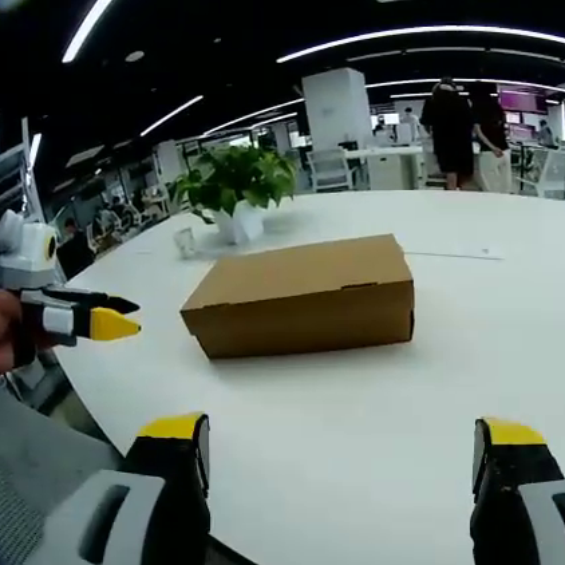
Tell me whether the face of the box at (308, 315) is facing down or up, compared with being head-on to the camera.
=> Down.
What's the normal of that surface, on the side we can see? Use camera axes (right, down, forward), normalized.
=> [-0.18, 0.51, -0.84]
